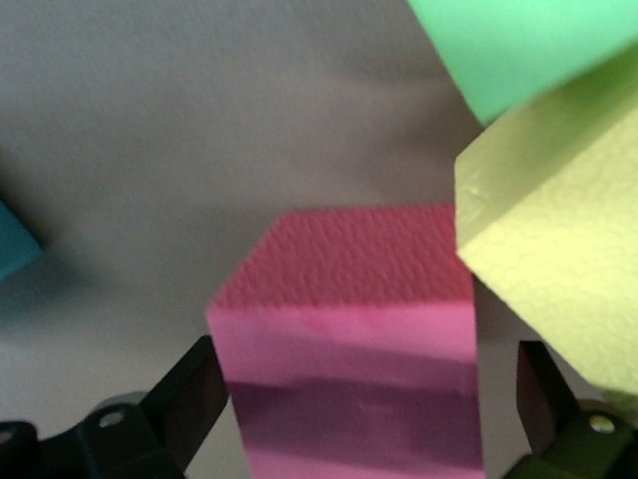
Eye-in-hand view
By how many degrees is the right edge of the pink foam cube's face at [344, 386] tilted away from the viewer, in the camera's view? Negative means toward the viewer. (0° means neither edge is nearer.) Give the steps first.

Normal (right, down, forward): [-0.25, 0.42, -0.87]
Result: -15

